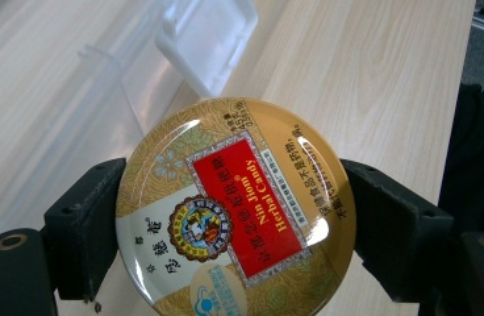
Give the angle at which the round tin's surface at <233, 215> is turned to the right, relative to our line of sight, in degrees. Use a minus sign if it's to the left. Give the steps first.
Normal (right, down, forward): x=0.13, y=-0.14, z=-0.98
Result: 6
